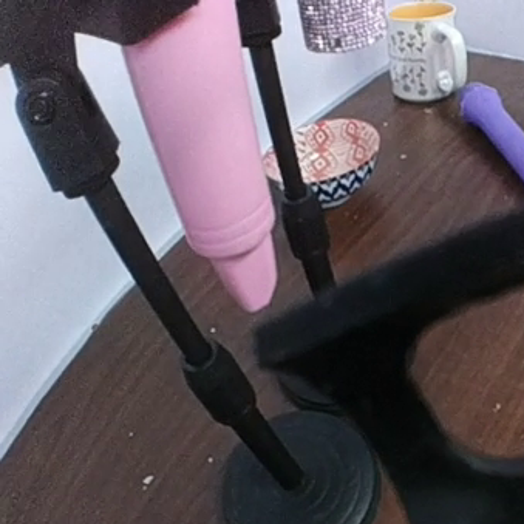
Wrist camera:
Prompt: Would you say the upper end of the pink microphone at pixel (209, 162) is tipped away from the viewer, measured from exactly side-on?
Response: No.

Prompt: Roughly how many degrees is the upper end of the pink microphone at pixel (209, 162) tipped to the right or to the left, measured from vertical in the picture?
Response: 16° left.

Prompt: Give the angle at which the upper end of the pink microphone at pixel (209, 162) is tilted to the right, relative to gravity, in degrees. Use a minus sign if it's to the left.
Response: 4

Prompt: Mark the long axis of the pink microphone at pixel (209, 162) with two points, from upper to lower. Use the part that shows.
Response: (172, 8) and (257, 310)

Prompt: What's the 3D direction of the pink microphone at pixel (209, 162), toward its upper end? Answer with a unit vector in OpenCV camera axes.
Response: x=-0.24, y=-0.72, z=-0.65

